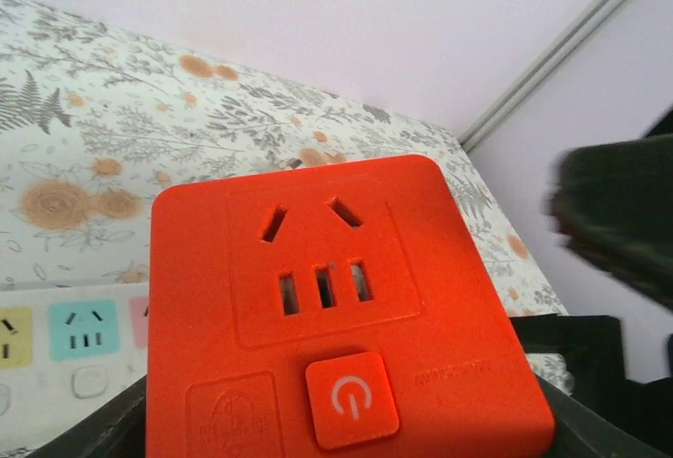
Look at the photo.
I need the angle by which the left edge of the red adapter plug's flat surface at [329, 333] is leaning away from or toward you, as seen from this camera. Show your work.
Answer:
Normal (right, down, forward): x=0.03, y=-0.47, z=-0.88
Result: 1 degree toward me
